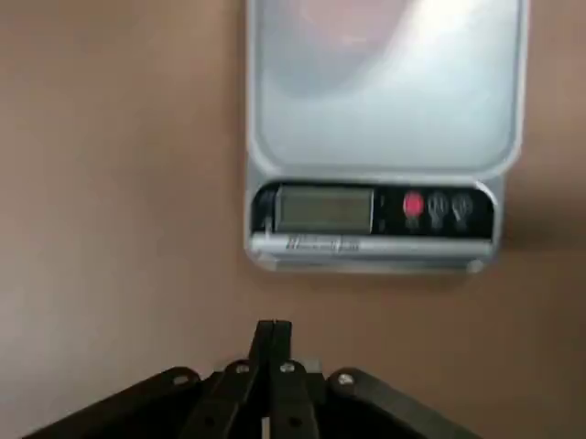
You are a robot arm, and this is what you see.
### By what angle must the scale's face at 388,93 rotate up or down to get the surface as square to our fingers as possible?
turn it 3 degrees down

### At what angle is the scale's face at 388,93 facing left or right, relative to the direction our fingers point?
3 degrees right

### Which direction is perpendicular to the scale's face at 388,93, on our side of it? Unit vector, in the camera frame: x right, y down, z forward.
(0.03, 0.06, -1.00)

